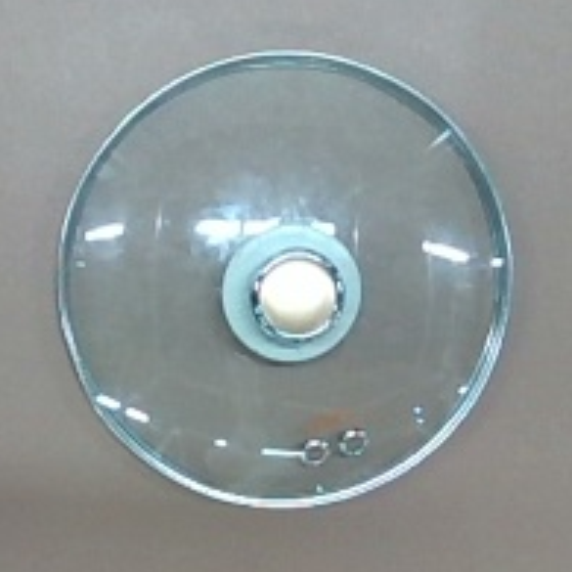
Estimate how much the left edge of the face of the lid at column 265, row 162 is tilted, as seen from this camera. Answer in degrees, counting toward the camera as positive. 5
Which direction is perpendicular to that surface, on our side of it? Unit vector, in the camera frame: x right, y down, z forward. (0.11, 0.06, -0.99)
